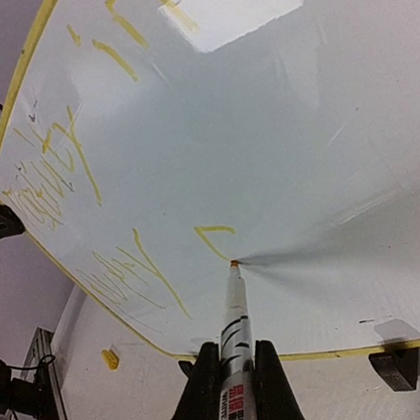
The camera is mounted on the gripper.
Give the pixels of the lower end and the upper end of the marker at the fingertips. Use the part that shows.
236,419 and 237,261
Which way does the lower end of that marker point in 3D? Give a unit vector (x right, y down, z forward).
(-0.08, 0.26, -0.96)
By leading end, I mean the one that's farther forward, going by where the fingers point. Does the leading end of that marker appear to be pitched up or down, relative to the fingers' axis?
Down
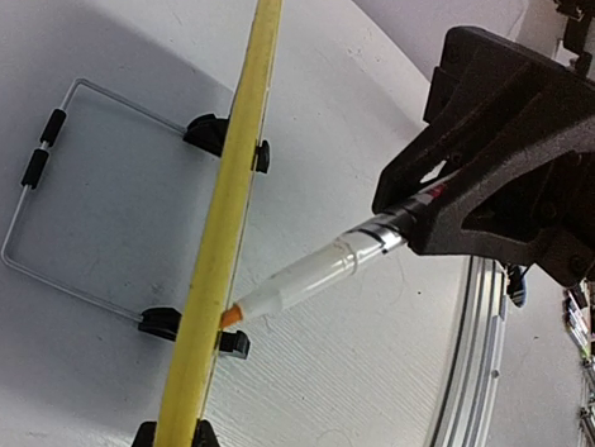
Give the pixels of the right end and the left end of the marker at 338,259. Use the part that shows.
450,183 and 221,328
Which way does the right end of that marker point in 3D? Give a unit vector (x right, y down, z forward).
(0.78, -0.43, 0.45)
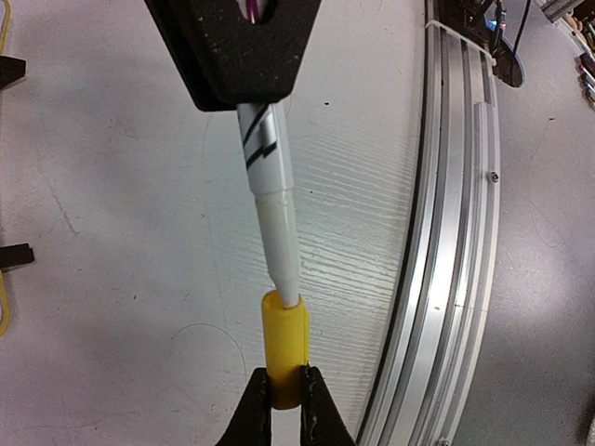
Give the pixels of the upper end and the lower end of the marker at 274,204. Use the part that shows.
258,101 and 291,307
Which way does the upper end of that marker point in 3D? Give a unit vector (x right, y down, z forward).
(-0.13, -0.94, -0.30)
